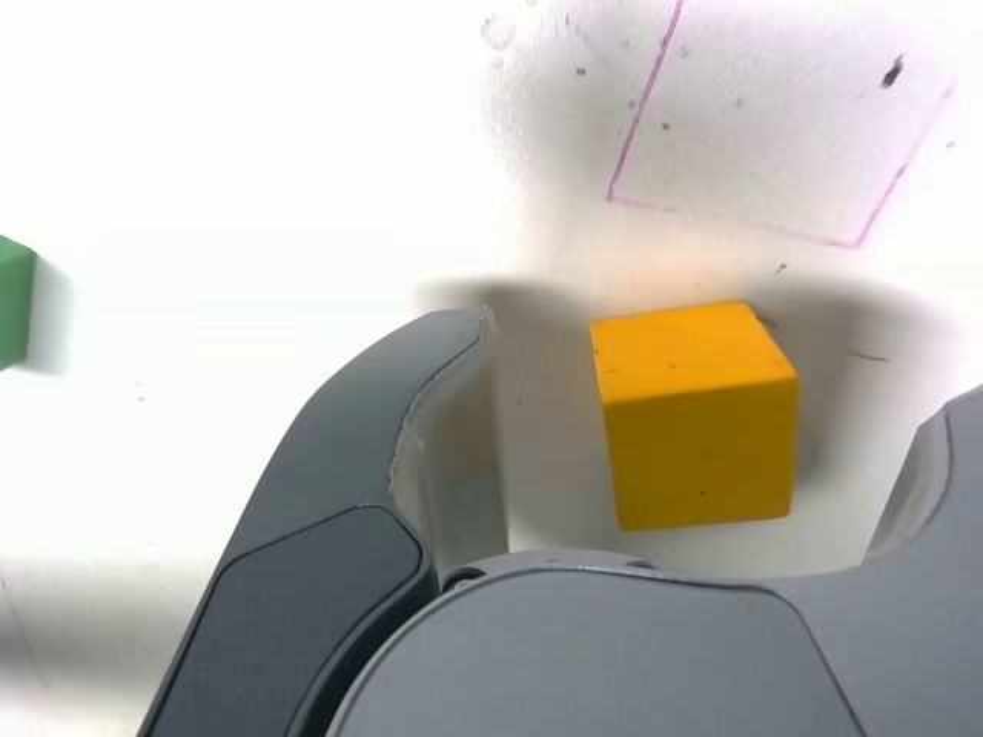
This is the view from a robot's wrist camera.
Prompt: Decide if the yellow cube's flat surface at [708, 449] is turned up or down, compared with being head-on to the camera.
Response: down

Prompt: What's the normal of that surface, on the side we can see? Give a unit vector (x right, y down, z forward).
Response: (-0.08, 0.45, -0.89)

